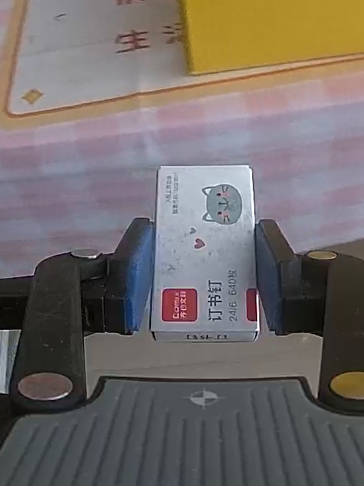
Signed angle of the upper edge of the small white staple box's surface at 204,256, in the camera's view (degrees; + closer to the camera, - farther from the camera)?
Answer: -24
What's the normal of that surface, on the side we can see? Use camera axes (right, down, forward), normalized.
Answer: [-0.02, -0.42, -0.91]
